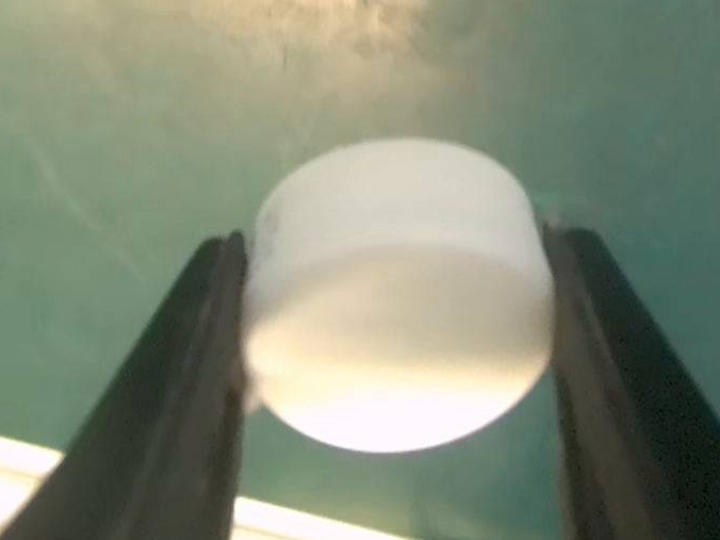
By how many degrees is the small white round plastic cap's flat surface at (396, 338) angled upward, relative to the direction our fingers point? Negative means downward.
3
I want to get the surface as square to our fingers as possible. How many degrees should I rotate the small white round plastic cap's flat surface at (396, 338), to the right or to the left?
Turn it left by 3°
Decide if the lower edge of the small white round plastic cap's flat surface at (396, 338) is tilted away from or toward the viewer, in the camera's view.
Away
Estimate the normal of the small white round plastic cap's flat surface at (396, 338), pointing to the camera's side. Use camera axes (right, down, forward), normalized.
(0.03, 0.77, -0.64)
